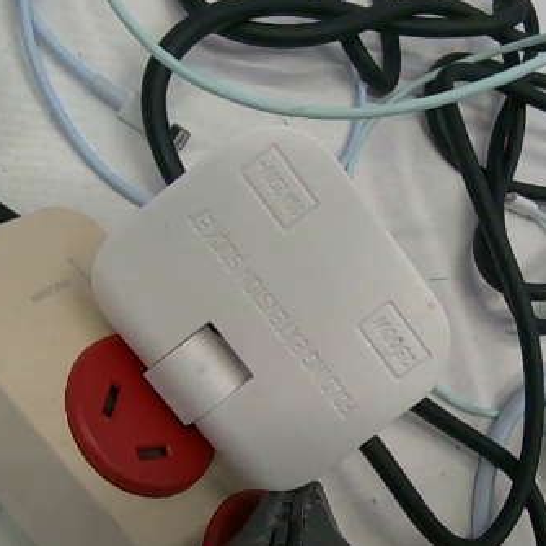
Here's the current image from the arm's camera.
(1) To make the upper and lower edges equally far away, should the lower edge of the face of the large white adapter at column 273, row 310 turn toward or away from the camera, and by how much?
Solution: turn it 4° toward the camera
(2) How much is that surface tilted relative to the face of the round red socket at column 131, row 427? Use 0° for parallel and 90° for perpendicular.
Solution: 51°
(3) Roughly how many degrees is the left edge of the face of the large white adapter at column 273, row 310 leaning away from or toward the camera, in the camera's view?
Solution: 4° away
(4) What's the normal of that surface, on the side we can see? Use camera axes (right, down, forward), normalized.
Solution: x=-0.06, y=0.01, z=-1.00
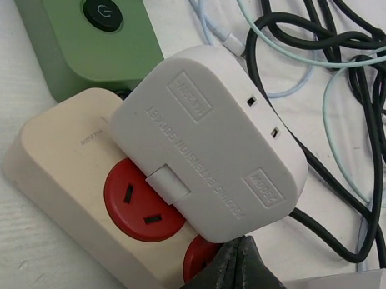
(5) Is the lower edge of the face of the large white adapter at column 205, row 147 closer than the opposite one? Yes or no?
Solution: no
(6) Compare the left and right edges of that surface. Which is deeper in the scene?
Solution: left
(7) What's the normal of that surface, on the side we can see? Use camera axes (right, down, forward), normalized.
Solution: x=-0.38, y=0.37, z=-0.85
